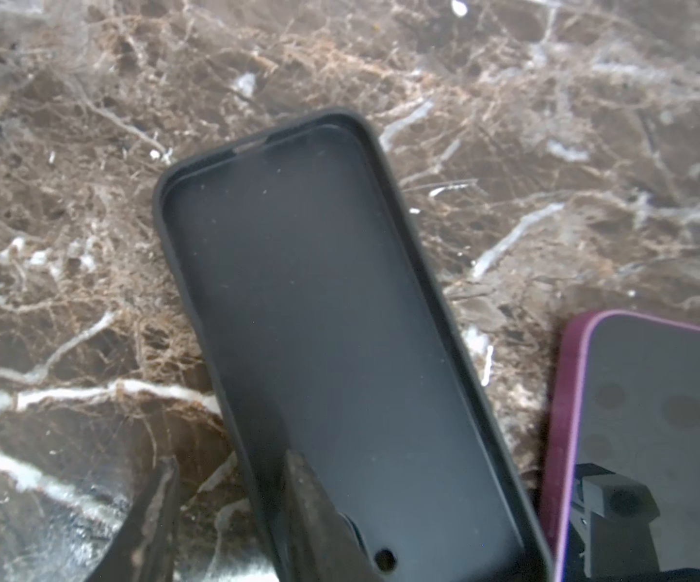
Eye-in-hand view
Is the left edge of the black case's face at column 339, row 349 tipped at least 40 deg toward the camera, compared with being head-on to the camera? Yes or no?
no
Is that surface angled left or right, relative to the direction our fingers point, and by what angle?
2 deg right
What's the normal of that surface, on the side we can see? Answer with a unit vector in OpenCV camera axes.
[0.38, -0.07, -0.92]
